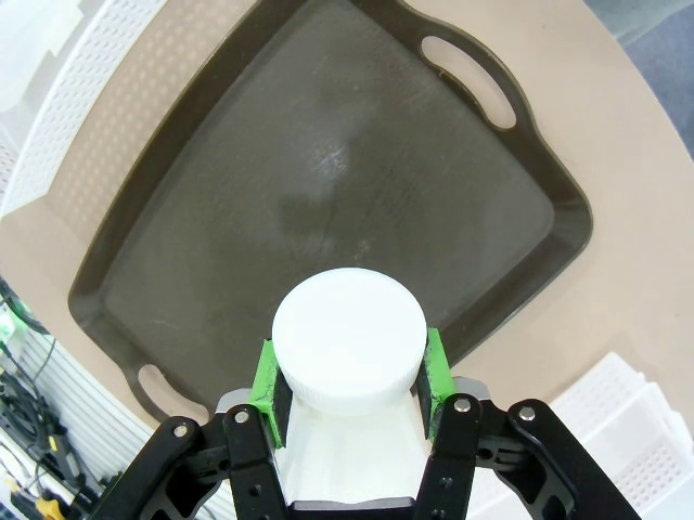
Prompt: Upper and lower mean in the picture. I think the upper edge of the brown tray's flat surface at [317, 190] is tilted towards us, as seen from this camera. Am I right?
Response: yes

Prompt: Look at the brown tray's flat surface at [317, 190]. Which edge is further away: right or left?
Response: the left edge

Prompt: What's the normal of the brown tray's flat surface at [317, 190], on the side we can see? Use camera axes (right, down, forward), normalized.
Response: (-0.09, 0.32, -0.94)

